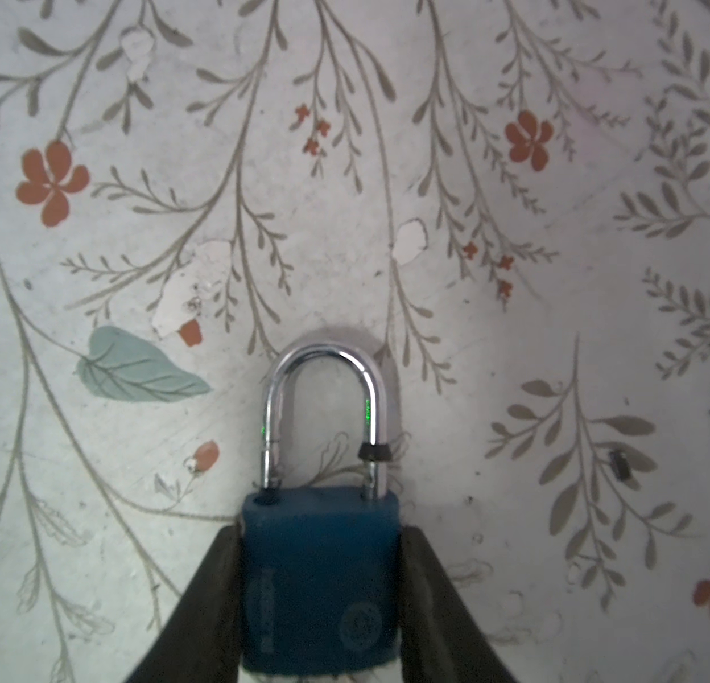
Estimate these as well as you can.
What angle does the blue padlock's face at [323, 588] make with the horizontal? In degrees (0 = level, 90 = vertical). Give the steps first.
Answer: Normal (right, down, forward): x=0.15, y=-0.03, z=-0.99
Up: x=0.14, y=0.01, z=-0.99
Result: 2 degrees
